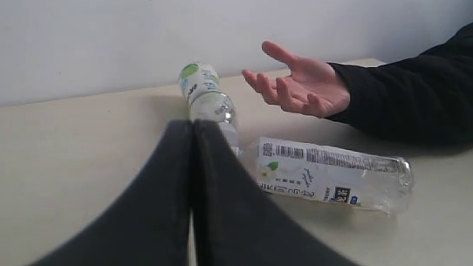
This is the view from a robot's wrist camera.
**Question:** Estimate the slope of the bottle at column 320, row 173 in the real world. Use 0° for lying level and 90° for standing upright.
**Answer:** 2°

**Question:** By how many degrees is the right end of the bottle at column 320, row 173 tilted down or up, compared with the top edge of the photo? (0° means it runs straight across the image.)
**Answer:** 11° down

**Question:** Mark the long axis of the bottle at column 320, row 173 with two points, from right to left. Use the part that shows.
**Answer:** column 412, row 192 and column 238, row 157

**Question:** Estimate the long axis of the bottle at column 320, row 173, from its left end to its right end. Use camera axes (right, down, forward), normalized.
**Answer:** x=0.99, y=0.17, z=0.01

